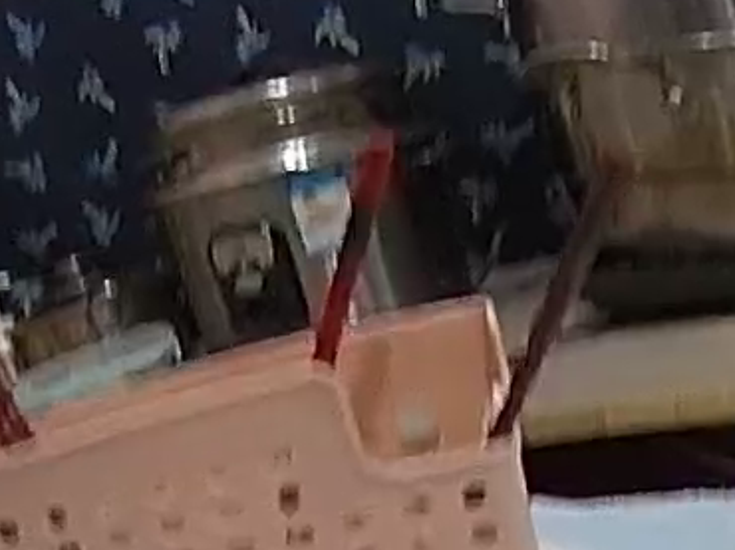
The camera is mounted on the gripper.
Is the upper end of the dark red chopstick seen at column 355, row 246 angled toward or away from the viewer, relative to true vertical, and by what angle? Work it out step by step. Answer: Ends: upper column 388, row 130; lower column 323, row 365
Axis, lower to upper (right, down, forward): (0.23, -0.94, -0.24)
Up: (-0.25, -0.96, -0.12)
Result: toward by 8°
